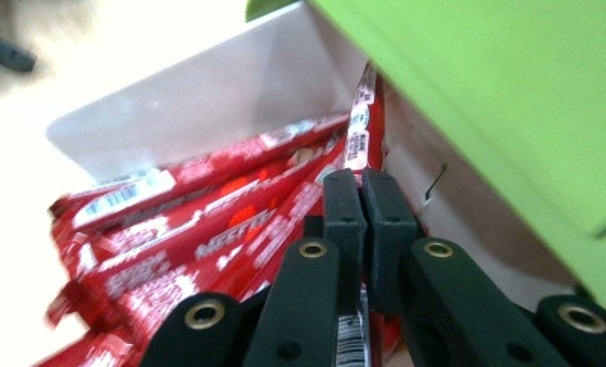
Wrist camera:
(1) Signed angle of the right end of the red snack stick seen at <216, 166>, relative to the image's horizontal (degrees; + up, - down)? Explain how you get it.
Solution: Ends: right <347, 116>; left <50, 231>
Result: 21
